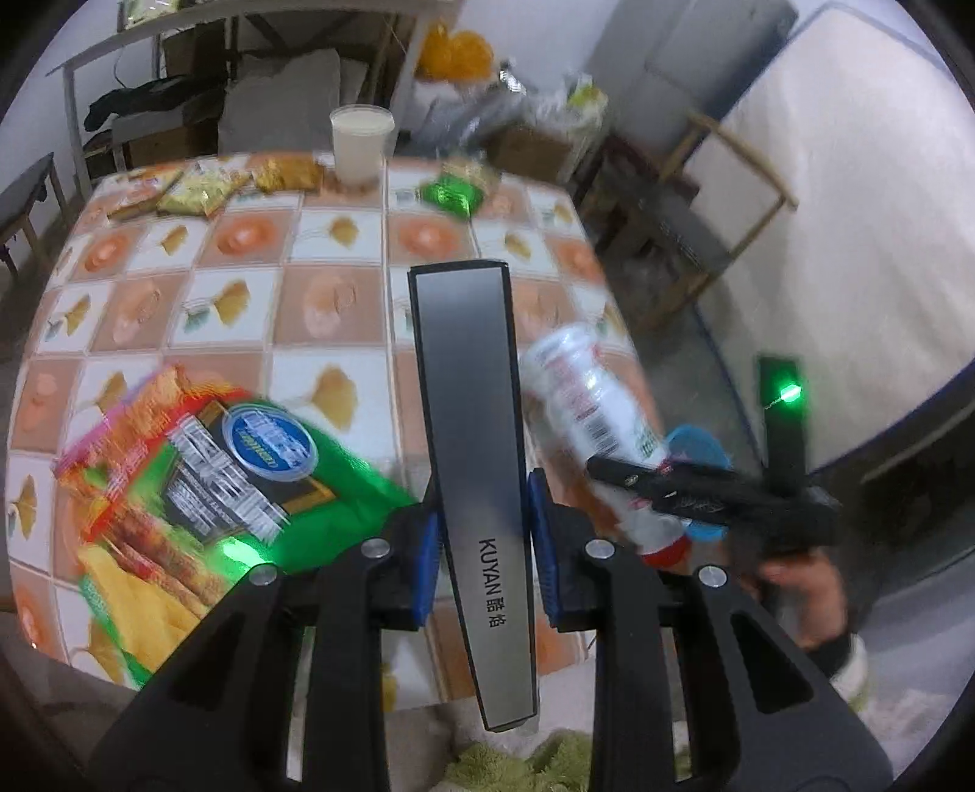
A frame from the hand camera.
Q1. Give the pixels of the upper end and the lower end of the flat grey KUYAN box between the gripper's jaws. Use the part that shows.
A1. (455, 261) and (514, 729)

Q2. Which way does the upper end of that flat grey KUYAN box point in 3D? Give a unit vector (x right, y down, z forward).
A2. [-0.10, -0.96, -0.26]

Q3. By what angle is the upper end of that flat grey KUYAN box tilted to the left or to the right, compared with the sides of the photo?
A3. to the left by 7°

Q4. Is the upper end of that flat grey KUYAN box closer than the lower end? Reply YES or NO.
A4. YES

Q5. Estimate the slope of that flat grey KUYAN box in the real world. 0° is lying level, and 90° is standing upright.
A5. 40°

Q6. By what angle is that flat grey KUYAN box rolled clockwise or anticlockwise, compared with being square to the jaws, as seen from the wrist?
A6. anticlockwise by 6°

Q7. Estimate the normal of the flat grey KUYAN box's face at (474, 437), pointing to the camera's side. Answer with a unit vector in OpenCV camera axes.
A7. [0.16, 0.25, -0.96]

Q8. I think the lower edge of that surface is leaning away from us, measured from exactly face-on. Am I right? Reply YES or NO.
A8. YES

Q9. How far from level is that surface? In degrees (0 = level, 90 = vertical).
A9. 45°

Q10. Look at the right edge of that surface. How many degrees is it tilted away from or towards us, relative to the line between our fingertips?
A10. away from us by 9°

